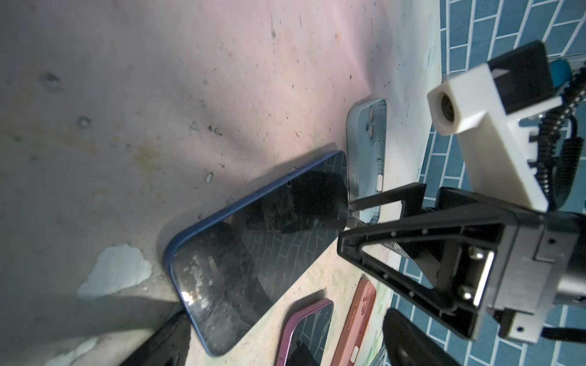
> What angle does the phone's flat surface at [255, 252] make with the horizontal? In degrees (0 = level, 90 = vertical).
2°
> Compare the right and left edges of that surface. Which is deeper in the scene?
the right edge
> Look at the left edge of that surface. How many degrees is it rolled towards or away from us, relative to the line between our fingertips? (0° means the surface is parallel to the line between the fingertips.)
46° towards us
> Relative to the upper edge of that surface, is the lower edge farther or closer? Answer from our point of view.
farther
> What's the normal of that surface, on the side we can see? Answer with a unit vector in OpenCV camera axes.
x=0.75, y=0.12, z=-0.65
